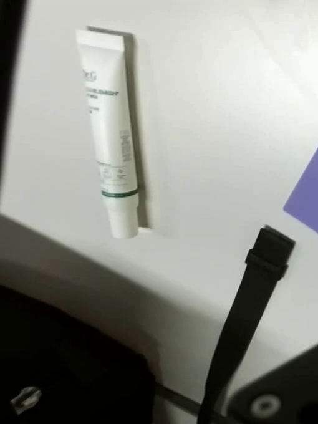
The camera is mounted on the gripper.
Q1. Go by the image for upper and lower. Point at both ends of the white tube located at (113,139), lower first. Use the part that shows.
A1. (127,238) and (98,31)

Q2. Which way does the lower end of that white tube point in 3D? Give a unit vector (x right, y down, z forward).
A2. x=0.08, y=0.92, z=0.38

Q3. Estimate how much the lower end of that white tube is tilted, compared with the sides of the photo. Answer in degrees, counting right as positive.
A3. 8

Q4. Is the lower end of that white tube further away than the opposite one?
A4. yes

